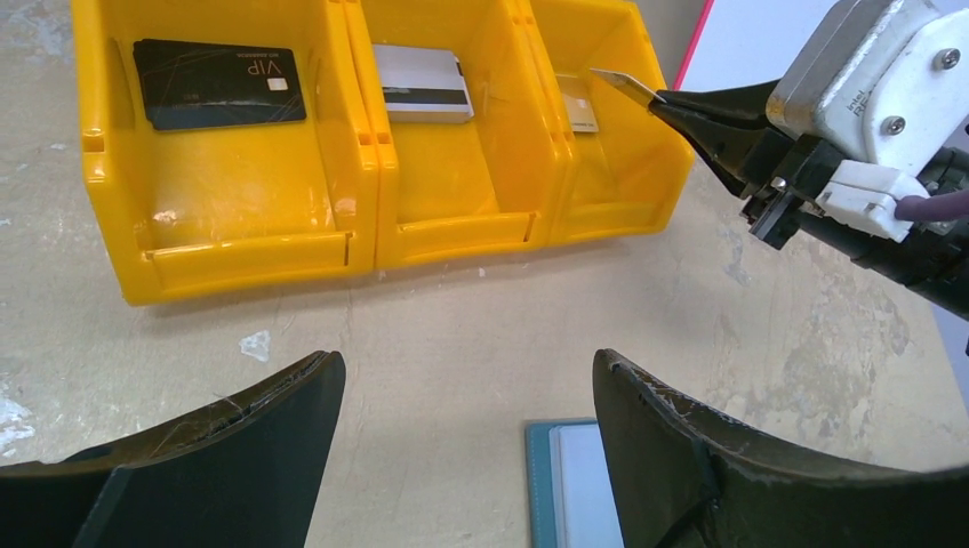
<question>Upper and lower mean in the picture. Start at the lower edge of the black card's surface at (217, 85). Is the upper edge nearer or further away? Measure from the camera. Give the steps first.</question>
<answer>Normal (right, down, forward): x=0.43, y=-0.27, z=-0.86
Result: Further away.</answer>
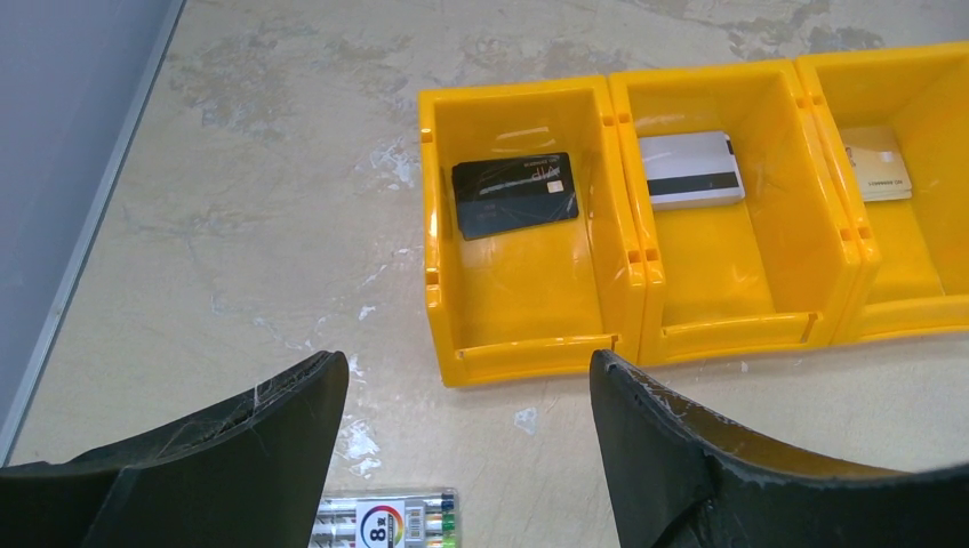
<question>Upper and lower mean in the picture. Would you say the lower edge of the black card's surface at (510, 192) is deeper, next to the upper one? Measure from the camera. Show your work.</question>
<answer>Normal (right, down, forward): x=-0.03, y=-0.27, z=-0.96
Result: No.</answer>
